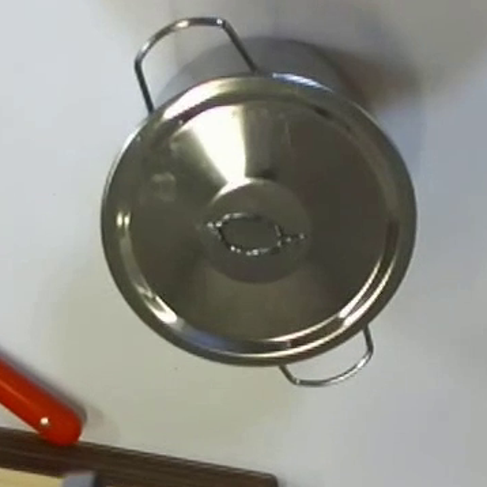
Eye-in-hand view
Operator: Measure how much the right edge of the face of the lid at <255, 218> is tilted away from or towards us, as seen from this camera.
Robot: 1° away.
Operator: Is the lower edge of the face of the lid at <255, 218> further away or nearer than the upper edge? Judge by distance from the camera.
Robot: Further away.
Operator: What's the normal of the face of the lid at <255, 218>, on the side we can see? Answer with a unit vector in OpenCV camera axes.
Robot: (0.00, 0.42, -0.91)
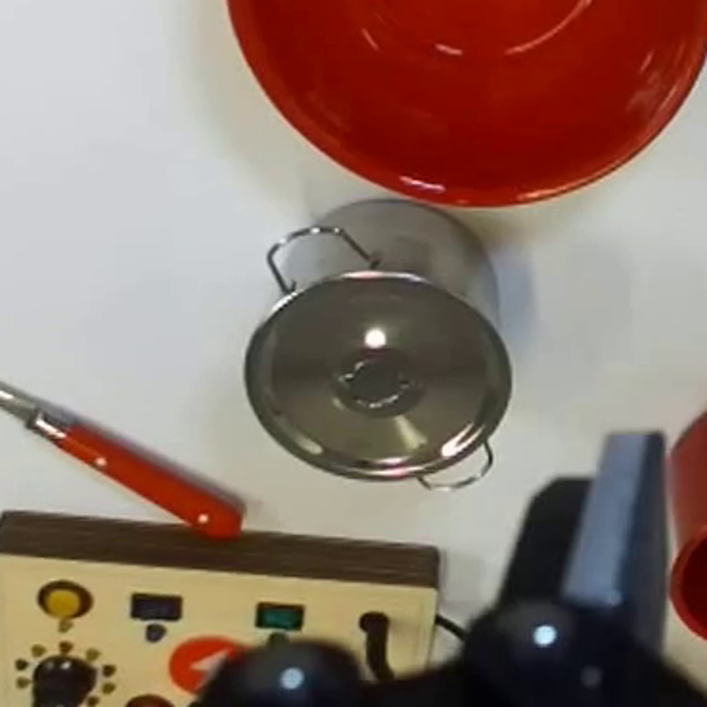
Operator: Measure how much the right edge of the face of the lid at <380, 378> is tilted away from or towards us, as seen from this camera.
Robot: 4° towards.
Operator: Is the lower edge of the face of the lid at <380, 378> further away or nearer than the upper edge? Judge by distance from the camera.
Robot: Further away.
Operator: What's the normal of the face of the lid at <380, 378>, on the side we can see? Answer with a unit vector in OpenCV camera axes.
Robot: (-0.07, 0.58, -0.81)
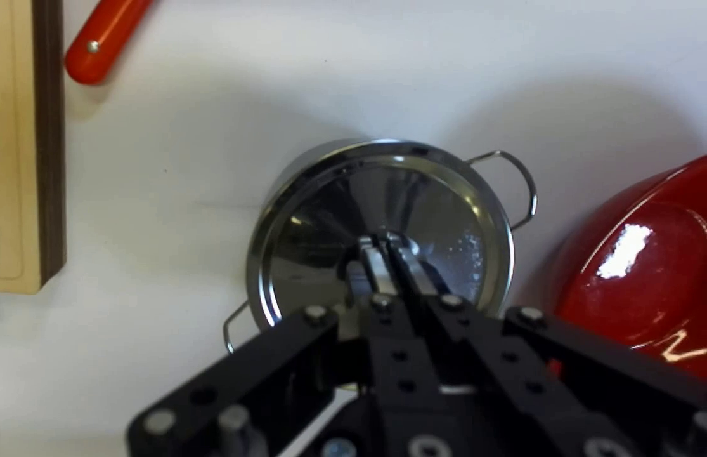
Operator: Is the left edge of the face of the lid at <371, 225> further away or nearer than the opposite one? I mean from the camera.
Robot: Nearer.
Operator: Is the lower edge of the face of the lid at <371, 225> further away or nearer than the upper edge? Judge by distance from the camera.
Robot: Further away.
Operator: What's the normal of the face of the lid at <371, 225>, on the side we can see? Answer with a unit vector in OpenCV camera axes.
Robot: (0.15, 0.21, -0.97)
